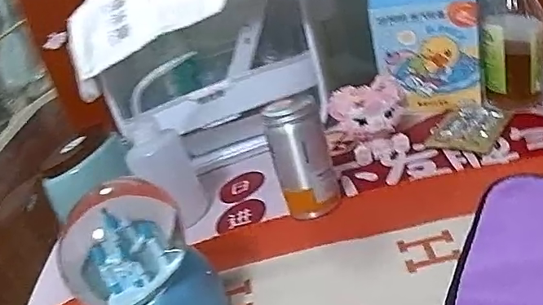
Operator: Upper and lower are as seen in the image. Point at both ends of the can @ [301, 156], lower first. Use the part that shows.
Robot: [318, 216] and [285, 97]
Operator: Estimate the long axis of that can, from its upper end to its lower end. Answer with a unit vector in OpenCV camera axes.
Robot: (0.30, 0.91, 0.28)
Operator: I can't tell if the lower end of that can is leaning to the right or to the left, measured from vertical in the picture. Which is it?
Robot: Right
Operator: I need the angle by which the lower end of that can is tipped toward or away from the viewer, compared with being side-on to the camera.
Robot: Away by 18 degrees
